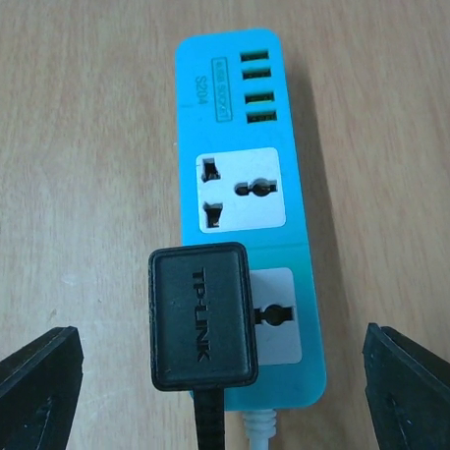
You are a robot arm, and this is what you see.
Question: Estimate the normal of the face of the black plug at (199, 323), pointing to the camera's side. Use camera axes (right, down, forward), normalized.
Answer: x=-0.07, y=-0.30, z=-0.95

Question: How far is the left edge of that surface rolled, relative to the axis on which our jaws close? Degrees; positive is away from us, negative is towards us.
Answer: 4

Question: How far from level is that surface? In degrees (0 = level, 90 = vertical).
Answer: 2°

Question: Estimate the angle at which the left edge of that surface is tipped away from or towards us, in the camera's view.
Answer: Away from us by 7°

